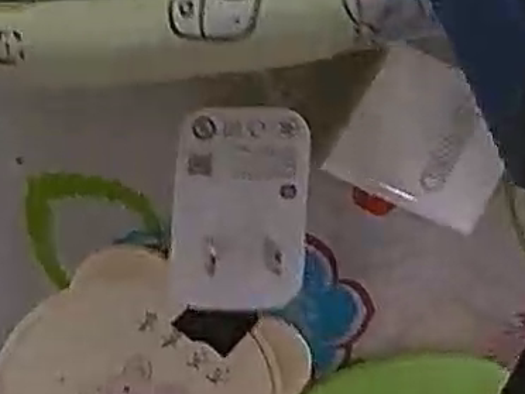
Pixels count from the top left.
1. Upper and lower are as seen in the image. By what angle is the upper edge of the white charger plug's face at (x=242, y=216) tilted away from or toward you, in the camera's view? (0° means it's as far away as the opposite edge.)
6 degrees toward
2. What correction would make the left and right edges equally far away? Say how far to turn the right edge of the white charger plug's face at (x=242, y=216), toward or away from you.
turn it 6 degrees toward me
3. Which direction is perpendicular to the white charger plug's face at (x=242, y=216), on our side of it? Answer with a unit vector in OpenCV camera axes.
[0.12, 0.08, -0.99]
